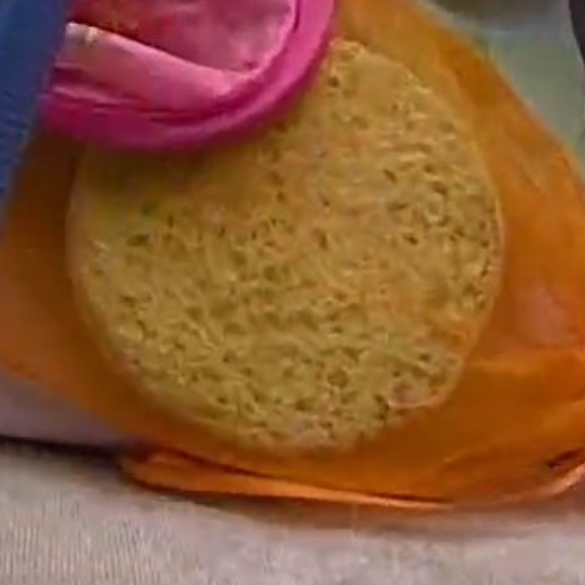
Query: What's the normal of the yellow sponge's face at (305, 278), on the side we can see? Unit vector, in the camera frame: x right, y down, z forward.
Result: x=0.32, y=-0.08, z=-0.94
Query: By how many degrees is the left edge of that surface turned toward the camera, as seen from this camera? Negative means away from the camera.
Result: 19
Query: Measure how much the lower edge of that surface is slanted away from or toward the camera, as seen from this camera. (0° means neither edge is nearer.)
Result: toward the camera by 6 deg
